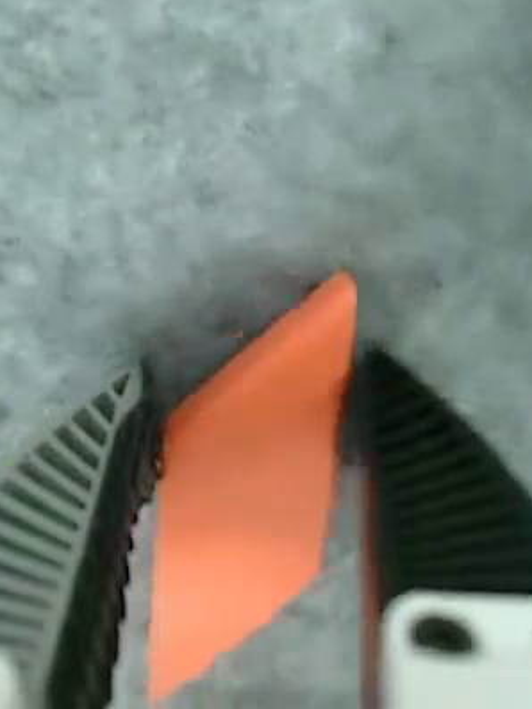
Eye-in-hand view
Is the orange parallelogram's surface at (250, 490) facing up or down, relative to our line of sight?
down
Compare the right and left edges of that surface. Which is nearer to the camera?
left
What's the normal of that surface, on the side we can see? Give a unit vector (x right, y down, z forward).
(0.14, 0.51, -0.85)
